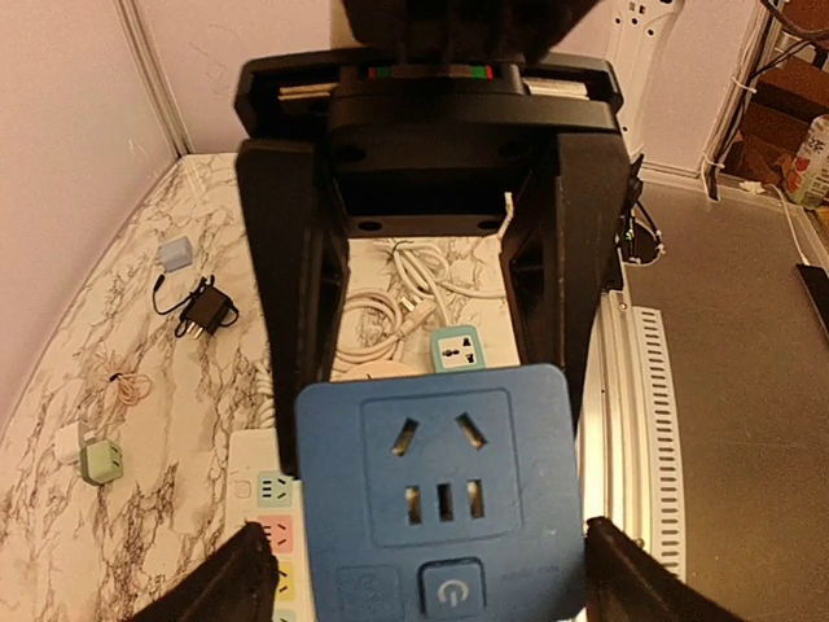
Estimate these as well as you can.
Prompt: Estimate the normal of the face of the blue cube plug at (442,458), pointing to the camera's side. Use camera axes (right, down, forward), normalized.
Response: [0.01, -0.30, -0.96]

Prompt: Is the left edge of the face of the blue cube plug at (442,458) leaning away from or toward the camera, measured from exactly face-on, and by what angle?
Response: 4° toward.

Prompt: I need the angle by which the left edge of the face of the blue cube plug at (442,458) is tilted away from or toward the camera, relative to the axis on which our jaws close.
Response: 3° toward.

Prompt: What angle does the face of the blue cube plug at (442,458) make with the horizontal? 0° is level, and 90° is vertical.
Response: 20°.

